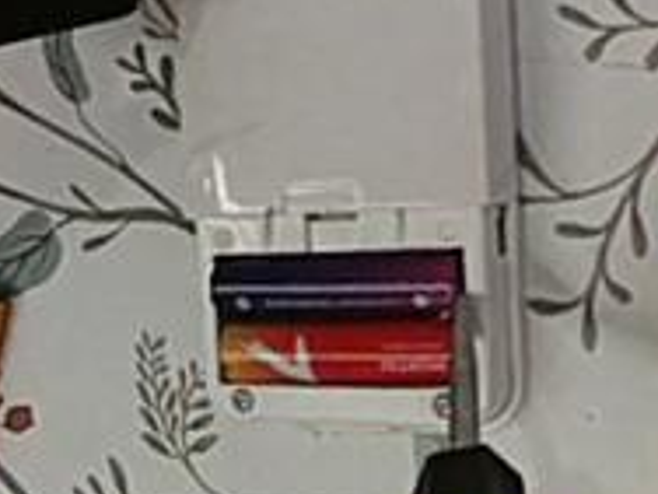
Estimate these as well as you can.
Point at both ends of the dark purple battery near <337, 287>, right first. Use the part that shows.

<464, 281> and <211, 291>

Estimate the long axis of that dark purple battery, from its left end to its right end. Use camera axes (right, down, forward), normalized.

[0.90, -0.05, -0.43]

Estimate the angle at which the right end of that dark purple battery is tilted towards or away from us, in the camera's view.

26 degrees towards

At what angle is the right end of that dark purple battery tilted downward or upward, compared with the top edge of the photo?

2 degrees up

